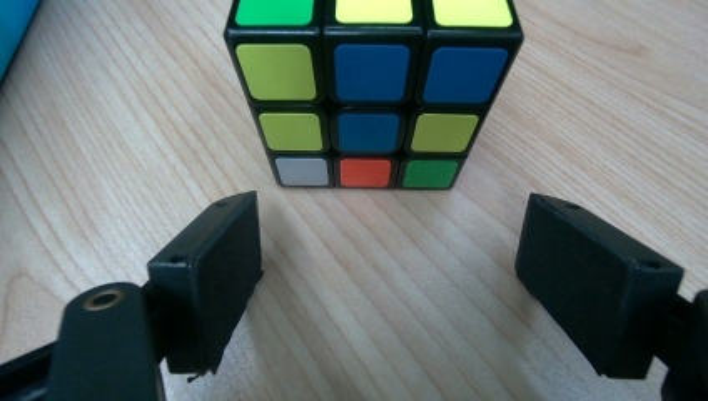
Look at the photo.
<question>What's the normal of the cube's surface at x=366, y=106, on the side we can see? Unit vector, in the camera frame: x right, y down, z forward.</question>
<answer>[-0.01, 0.88, -0.48]</answer>
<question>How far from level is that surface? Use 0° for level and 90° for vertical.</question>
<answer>89 degrees.</answer>
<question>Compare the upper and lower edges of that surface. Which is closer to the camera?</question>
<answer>The upper edge.</answer>
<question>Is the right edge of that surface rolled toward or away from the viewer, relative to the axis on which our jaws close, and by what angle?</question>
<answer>0 degrees.</answer>
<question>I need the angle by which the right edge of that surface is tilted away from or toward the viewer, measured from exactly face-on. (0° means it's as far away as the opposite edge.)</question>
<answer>1 degree away from the viewer.</answer>
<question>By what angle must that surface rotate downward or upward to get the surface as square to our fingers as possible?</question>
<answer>Turn it 44 degrees upward.</answer>
